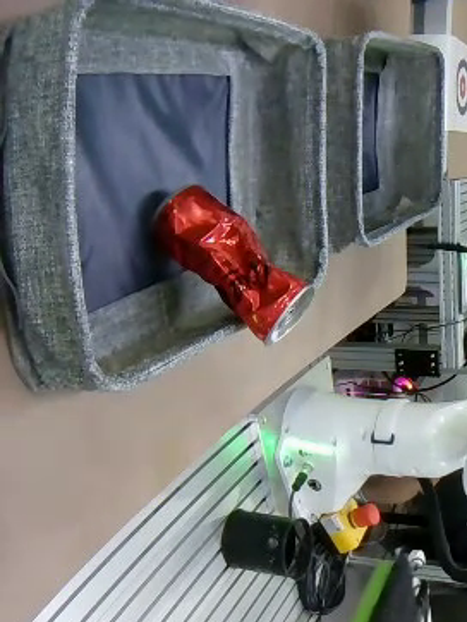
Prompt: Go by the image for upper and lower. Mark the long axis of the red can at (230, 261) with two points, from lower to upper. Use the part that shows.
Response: (294, 324) and (169, 197)

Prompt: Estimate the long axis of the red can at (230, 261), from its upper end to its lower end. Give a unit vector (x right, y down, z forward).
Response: [0.69, 0.67, -0.27]

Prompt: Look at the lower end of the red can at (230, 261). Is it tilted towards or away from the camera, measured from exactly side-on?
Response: towards the camera

